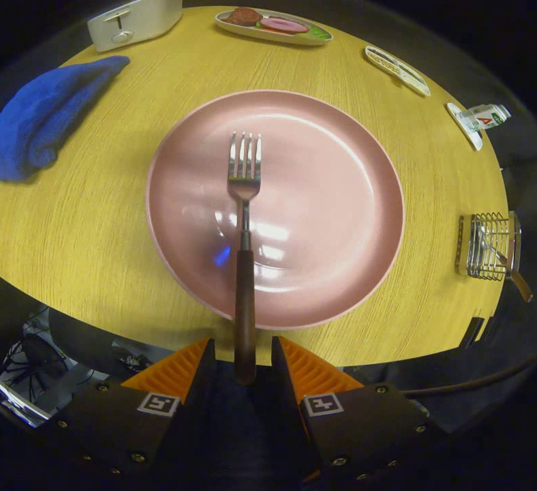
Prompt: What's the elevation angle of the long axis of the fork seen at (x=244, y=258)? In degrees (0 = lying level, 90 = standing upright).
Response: 20°

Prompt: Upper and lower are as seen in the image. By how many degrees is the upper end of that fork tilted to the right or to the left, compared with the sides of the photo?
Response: 1° left

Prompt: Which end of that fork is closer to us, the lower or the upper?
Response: lower

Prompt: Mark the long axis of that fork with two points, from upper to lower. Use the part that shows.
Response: (x=244, y=131) and (x=246, y=384)

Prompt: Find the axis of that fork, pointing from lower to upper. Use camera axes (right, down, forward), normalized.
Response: x=-0.04, y=-0.94, z=0.35

